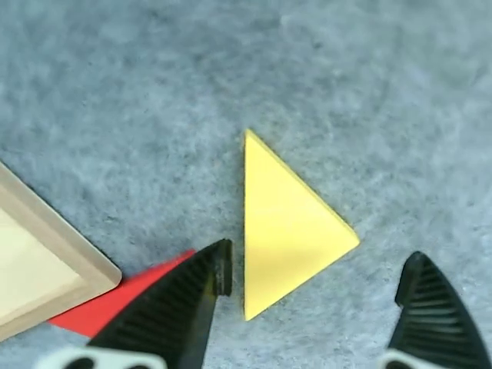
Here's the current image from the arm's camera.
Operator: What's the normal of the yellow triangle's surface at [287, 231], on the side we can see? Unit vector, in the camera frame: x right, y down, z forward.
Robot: x=-0.07, y=0.49, z=-0.87
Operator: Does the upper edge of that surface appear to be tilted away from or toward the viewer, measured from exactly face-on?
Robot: Toward
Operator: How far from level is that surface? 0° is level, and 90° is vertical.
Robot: 2°
